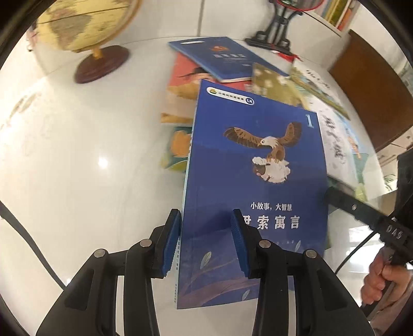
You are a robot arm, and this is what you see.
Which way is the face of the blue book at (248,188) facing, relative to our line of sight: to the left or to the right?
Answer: Right
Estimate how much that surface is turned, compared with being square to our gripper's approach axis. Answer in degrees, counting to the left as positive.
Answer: -10
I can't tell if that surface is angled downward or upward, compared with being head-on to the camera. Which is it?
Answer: Up
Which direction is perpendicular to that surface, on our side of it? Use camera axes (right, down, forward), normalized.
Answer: x=0.17, y=-0.31, z=-0.93
